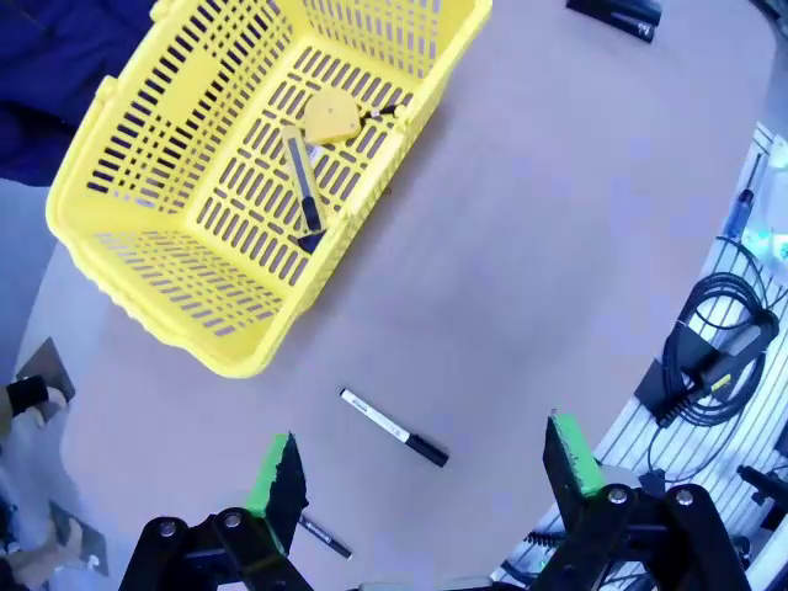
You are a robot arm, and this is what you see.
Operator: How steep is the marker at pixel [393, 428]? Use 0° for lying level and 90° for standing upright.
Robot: 3°
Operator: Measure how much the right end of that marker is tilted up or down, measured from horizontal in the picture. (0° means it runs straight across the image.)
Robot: down by 34°
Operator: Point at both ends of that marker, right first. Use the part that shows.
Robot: [445, 463] and [341, 392]
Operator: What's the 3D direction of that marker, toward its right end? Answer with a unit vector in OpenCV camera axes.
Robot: [0.82, 0.56, -0.12]
